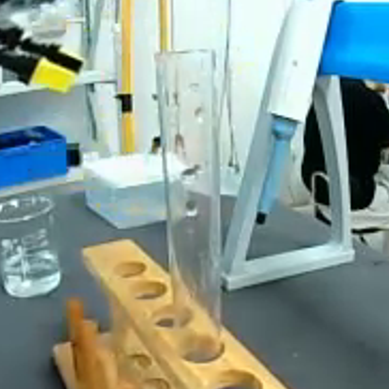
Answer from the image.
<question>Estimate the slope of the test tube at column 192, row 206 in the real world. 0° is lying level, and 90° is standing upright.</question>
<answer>87°.</answer>
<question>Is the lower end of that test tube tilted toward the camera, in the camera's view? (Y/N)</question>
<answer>N</answer>
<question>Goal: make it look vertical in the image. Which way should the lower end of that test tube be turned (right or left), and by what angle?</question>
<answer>Turn it 4° left.</answer>
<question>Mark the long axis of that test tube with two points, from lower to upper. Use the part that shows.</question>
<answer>column 201, row 362 and column 181, row 51</answer>
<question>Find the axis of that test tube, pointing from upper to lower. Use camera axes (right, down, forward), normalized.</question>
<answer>x=0.06, y=0.95, z=0.31</answer>
